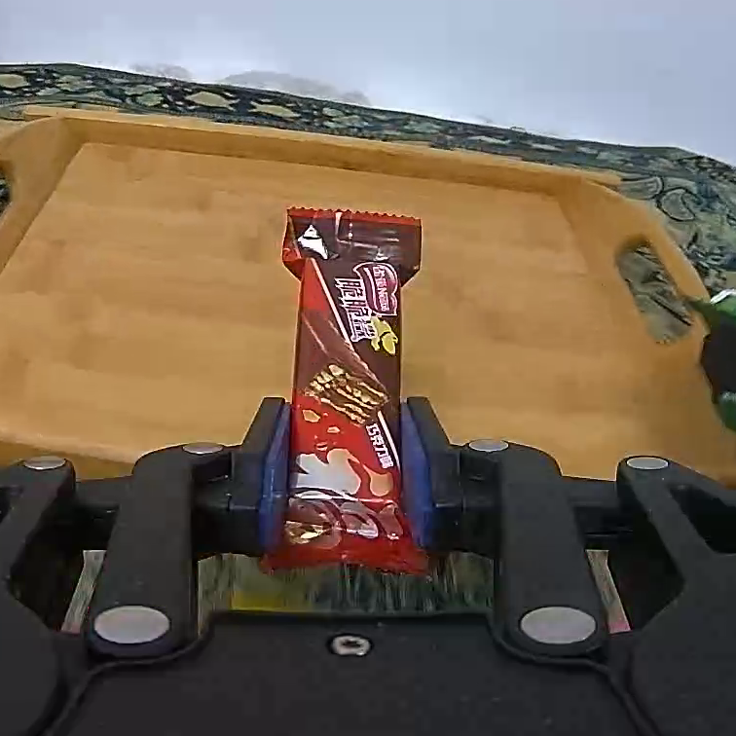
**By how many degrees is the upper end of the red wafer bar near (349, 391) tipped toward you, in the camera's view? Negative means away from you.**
-37

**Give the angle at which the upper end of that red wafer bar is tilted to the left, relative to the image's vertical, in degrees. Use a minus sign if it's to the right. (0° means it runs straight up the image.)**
-1

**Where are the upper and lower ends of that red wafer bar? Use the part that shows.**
(351, 208) and (346, 572)

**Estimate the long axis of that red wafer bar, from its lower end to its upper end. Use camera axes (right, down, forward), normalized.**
x=0.00, y=-0.80, z=0.60

